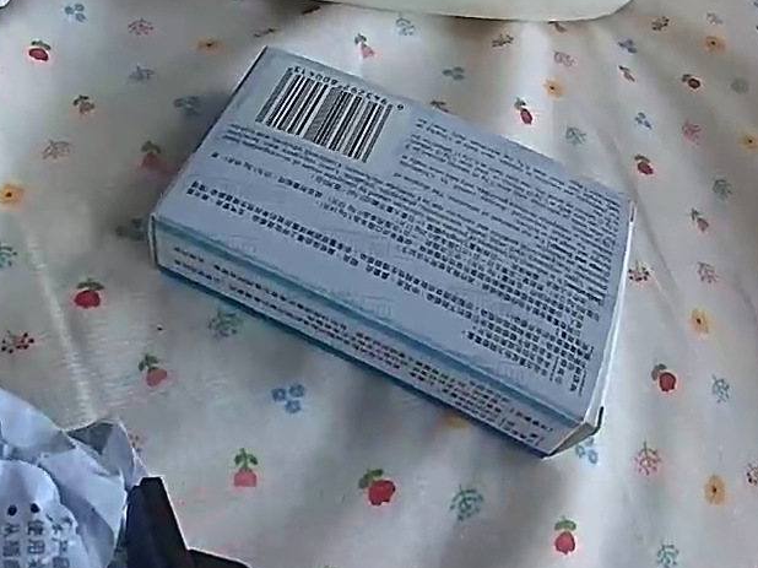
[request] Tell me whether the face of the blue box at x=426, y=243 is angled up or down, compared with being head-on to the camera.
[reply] Up.
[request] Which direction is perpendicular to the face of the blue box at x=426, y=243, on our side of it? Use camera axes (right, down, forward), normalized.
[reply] x=0.18, y=-0.51, z=-0.84
